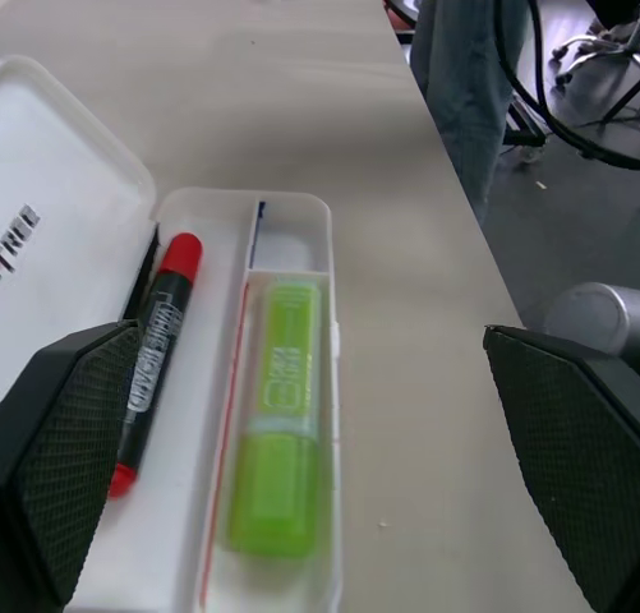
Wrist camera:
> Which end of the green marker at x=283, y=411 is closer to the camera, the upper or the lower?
The lower end.
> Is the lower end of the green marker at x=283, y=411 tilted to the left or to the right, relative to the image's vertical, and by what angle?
5° to the left.
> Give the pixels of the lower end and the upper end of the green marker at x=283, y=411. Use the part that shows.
x=271, y=555 and x=294, y=279
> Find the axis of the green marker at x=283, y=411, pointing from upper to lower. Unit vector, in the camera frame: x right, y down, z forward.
[-0.02, 0.73, -0.69]
